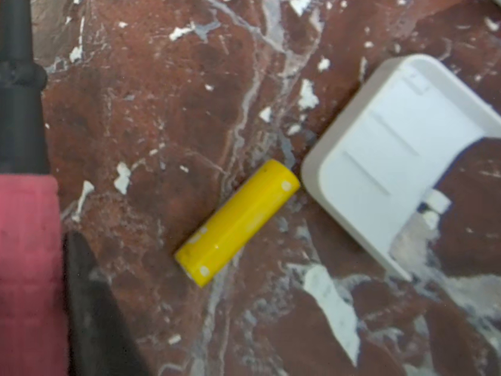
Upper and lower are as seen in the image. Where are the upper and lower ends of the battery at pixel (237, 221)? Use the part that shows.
(287, 168) and (187, 274)
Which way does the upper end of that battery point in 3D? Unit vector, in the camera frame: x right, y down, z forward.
(0.67, -0.71, 0.24)
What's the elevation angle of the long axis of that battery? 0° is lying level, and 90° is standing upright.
0°
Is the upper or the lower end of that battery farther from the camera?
upper
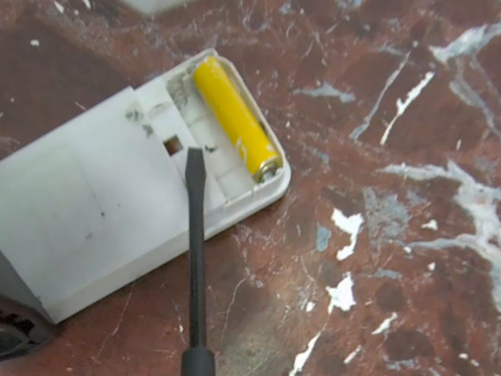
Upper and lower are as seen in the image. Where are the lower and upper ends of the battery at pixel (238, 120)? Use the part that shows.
(273, 174) and (201, 62)
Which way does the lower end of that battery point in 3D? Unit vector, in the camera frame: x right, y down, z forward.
(0.52, 0.72, -0.45)
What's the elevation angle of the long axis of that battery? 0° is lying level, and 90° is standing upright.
2°
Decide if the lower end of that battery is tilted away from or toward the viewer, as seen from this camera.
toward
